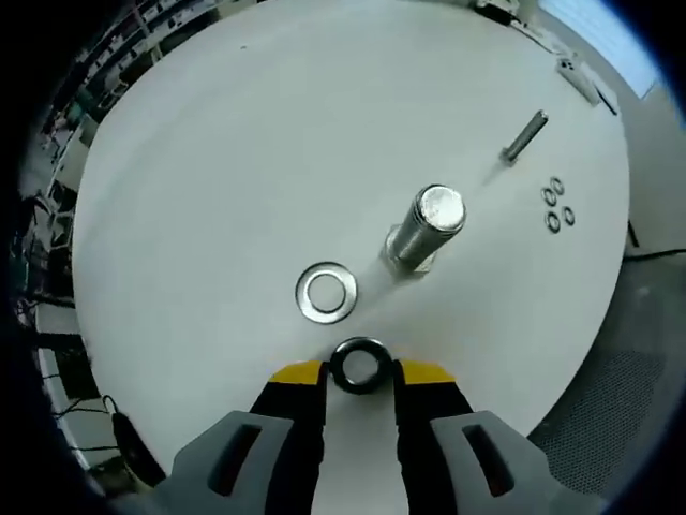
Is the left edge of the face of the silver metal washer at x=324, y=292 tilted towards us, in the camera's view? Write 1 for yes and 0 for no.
0
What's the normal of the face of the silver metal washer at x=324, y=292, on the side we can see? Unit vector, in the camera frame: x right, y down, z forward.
[-0.09, -0.20, -0.98]
